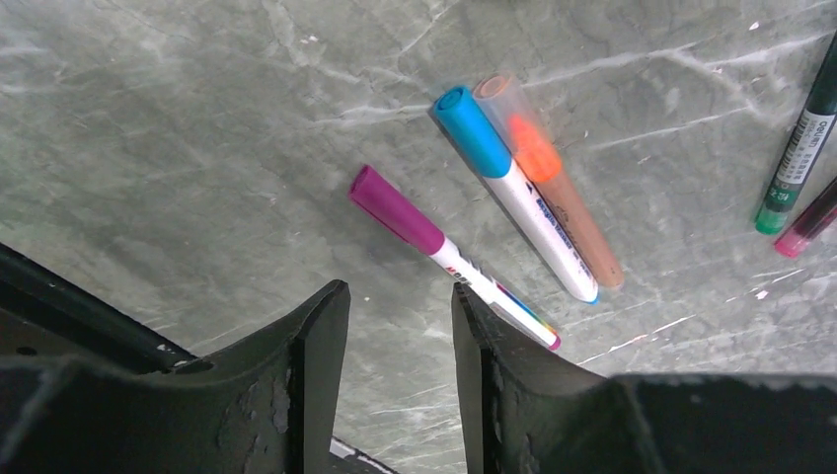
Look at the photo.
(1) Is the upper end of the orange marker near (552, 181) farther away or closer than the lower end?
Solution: closer
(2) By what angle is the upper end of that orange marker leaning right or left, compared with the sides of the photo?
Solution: left by 32 degrees
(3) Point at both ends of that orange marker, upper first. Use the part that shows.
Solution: (488, 77) and (617, 287)
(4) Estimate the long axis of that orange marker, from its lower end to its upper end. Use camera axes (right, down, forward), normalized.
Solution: x=-0.58, y=-0.55, z=-0.60
